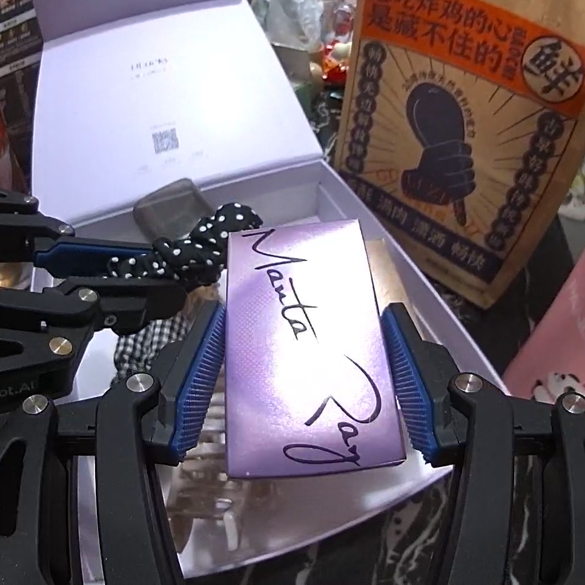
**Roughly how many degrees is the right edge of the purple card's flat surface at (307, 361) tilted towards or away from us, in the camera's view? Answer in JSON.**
{"direction": "towards", "degrees": 4}

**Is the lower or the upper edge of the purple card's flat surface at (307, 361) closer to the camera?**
lower

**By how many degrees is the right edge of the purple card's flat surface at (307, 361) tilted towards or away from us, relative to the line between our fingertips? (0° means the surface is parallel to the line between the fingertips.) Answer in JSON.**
{"direction": "towards", "degrees": 4}

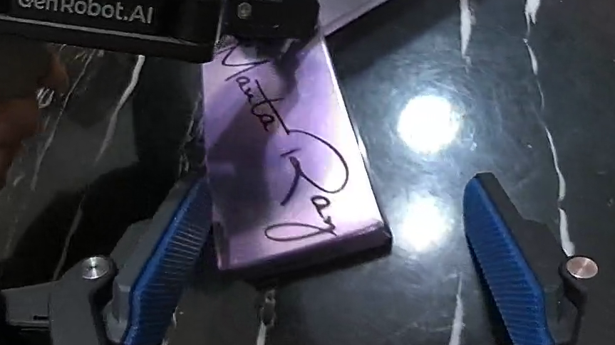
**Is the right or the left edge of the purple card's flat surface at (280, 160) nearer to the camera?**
right

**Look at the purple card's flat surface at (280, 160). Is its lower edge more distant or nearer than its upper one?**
nearer

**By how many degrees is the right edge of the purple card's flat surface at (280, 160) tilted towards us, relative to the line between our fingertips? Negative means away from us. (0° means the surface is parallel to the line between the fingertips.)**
13

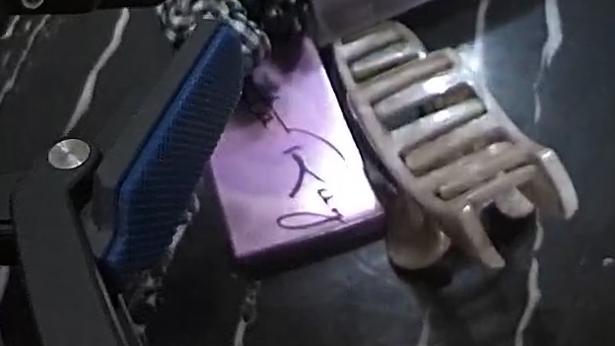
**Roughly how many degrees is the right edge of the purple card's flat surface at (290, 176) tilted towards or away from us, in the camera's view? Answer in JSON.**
{"direction": "towards", "degrees": 12}

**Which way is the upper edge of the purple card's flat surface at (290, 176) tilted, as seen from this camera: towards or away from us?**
away

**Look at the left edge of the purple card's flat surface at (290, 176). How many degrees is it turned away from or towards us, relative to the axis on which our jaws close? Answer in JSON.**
{"direction": "none", "degrees": 0}

